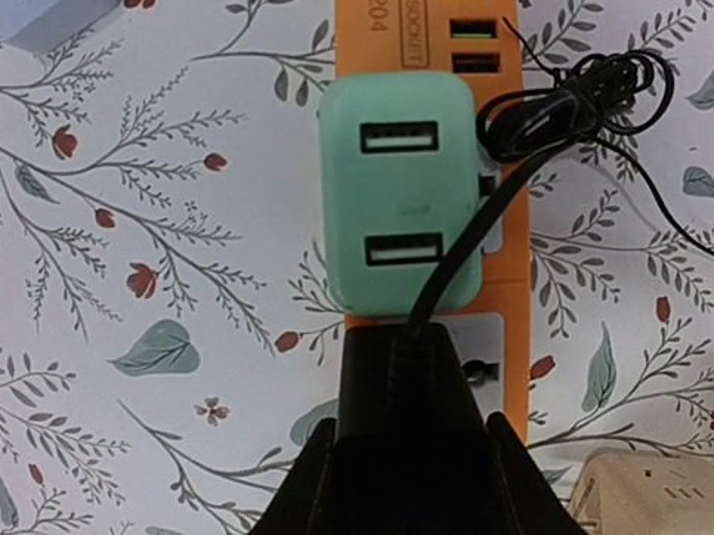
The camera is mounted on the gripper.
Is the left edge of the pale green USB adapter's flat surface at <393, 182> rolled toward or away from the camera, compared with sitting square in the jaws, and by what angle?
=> toward by 8°
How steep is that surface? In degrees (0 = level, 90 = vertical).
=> 3°
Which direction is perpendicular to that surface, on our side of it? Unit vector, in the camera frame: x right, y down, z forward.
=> [0.04, 0.17, -0.98]
